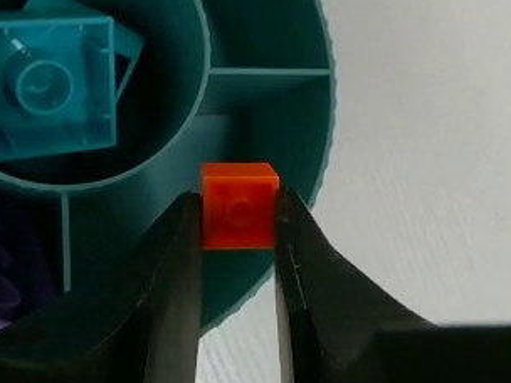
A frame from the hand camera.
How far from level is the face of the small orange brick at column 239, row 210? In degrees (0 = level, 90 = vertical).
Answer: 19°
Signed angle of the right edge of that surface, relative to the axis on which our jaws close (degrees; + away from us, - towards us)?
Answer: 7
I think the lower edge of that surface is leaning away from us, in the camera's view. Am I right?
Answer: yes
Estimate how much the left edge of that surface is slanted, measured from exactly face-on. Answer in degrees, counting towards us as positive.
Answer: 5
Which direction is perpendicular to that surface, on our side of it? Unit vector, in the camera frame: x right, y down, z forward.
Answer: x=0.10, y=0.19, z=-0.98
